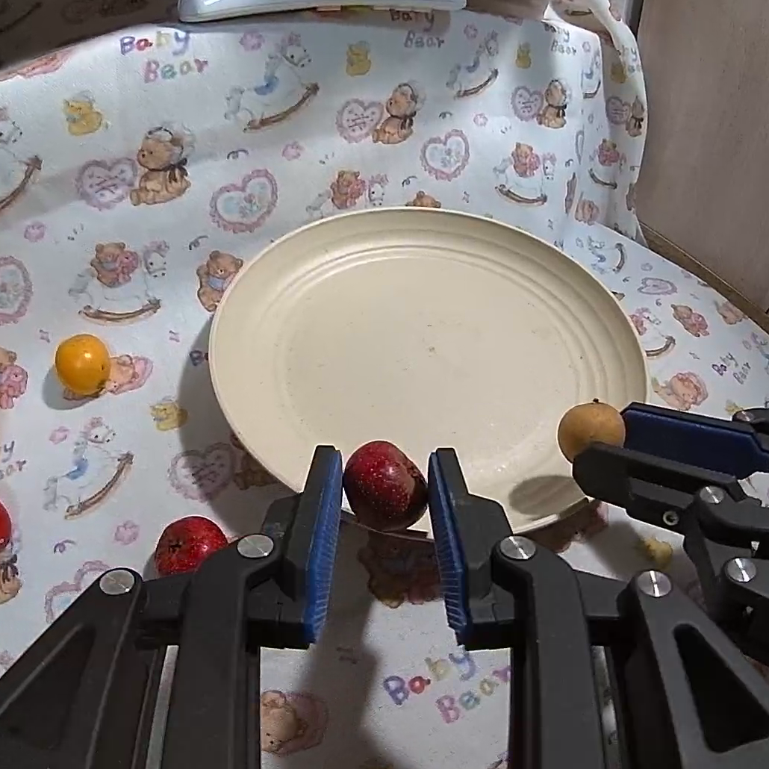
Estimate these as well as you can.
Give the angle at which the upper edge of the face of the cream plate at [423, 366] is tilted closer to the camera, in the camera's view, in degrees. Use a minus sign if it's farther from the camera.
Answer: -40
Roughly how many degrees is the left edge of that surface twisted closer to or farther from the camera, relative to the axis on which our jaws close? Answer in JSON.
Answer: {"direction": "closer", "degrees": 2}
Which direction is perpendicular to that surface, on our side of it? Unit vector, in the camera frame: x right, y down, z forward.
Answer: [0.06, -0.61, -0.79]
